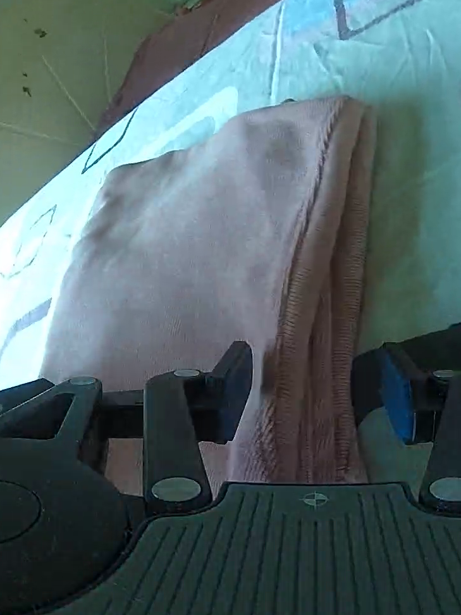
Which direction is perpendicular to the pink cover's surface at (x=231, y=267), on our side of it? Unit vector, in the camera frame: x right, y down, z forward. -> (-0.66, -0.41, -0.63)
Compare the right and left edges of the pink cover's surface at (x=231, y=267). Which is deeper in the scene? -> left
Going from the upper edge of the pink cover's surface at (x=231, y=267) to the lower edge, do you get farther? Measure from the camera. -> nope
